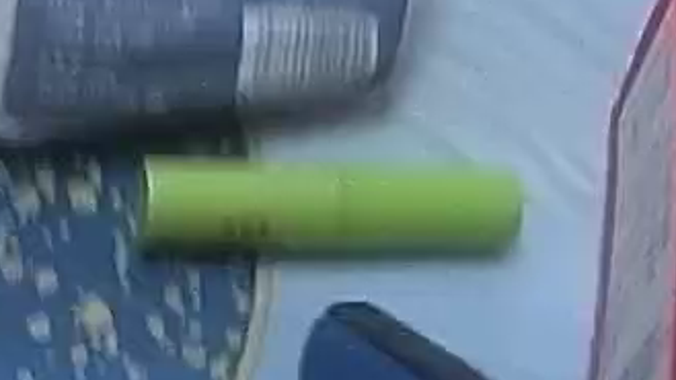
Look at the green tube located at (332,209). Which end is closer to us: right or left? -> left
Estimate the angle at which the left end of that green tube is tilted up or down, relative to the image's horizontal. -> up by 1°
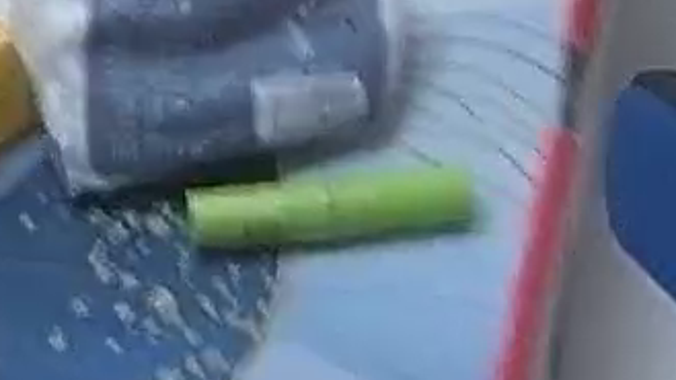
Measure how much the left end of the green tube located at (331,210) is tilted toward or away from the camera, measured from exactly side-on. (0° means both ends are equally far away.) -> toward by 4°
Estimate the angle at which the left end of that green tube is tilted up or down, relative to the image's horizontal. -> down by 5°
